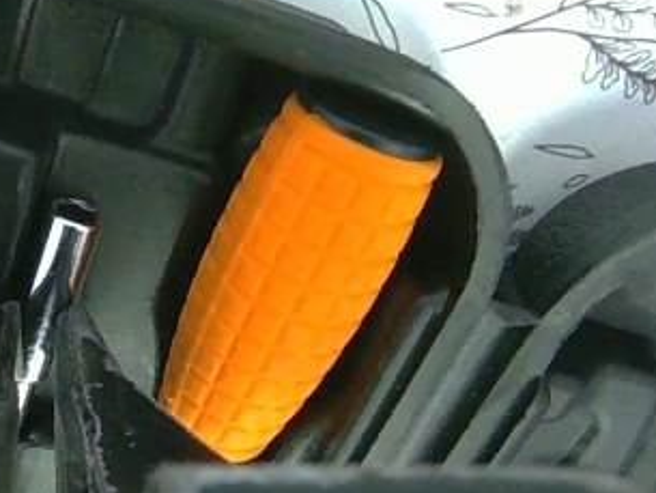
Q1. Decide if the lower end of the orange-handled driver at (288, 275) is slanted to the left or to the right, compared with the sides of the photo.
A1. left

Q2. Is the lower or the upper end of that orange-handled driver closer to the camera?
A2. upper

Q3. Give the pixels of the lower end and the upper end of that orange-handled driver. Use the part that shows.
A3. (204, 446) and (372, 99)

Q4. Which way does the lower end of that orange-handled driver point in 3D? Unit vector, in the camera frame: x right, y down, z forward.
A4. (-0.40, 0.84, 0.38)

